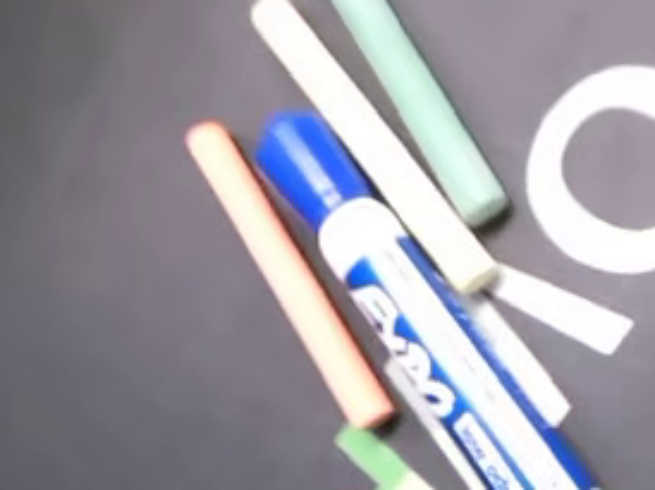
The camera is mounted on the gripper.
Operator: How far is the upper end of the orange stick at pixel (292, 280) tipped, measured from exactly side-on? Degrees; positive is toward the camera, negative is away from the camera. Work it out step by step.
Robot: Ends: upper (199, 124); lower (378, 425)
Axis, lower to upper (right, down, forward): x=-0.47, y=-0.79, z=0.40
Result: -23
